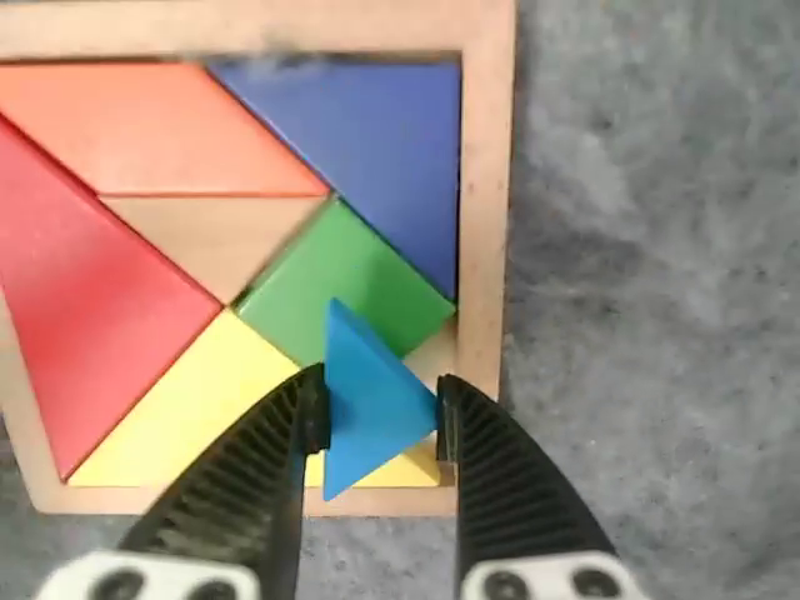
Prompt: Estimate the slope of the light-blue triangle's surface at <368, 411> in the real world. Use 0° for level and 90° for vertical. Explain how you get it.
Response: Normal (right, down, forward): [-0.07, 0.24, -0.97]
Up: [-0.02, 0.37, -0.93]
Result: 8 deg

